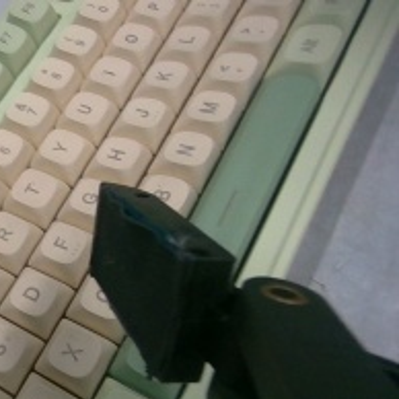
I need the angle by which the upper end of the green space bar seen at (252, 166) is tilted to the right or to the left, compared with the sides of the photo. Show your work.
Ends: upper (300, 73); lower (210, 247)
Result: right by 27 degrees

